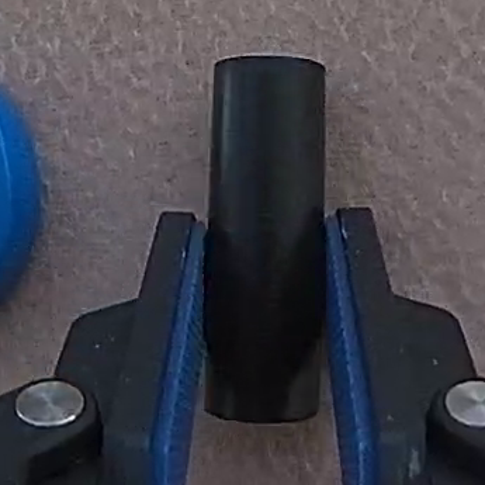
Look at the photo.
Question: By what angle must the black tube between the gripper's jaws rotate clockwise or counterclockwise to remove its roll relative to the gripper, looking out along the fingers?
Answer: Turn it clockwise by 1°.

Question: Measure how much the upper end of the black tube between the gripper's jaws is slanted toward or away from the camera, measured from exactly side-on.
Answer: Toward by 4°.

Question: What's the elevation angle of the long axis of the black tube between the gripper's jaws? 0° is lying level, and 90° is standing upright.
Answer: 5°.

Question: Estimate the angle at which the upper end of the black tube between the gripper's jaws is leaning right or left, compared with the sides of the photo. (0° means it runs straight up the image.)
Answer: Left by 1°.

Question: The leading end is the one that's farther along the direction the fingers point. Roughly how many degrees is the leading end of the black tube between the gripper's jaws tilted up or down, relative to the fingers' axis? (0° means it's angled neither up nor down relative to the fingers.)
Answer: Up by 64°.

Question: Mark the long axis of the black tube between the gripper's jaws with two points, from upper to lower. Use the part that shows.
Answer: (x=261, y=55) and (x=268, y=423)

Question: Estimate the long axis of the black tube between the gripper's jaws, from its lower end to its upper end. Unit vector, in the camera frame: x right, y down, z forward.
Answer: (-0.02, -1.00, -0.07)

